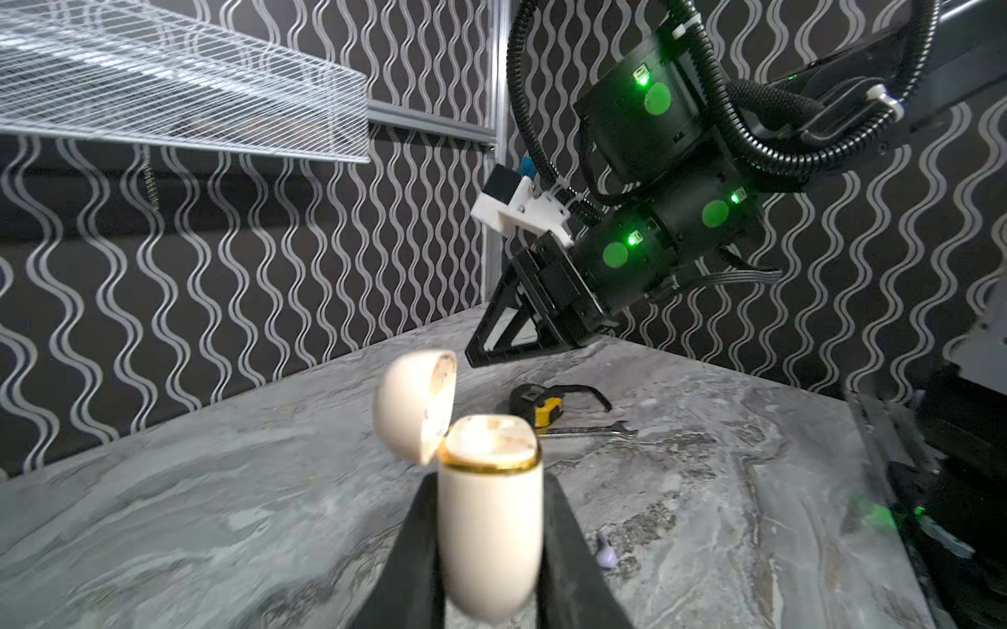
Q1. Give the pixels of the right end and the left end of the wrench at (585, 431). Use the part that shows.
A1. (637, 429) and (536, 433)

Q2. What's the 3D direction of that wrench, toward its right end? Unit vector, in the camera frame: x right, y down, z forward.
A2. [0.98, 0.01, 0.18]

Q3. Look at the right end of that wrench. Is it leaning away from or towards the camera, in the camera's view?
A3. away from the camera

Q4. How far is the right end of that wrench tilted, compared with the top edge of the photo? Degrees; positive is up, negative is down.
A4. 2

